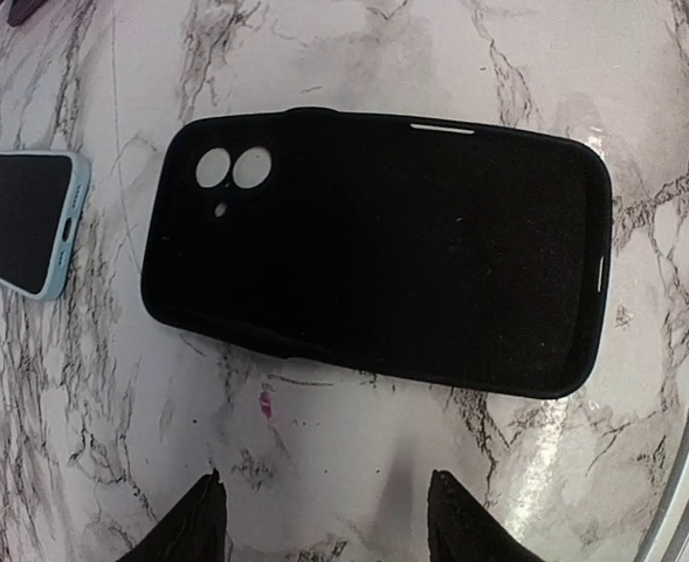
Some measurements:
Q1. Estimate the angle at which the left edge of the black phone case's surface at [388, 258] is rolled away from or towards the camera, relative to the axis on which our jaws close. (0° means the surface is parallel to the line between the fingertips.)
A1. away by 16 degrees

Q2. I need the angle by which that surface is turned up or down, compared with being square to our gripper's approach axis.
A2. up by 28 degrees

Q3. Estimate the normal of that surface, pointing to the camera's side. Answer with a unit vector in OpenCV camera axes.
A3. (-0.24, -0.07, -0.97)

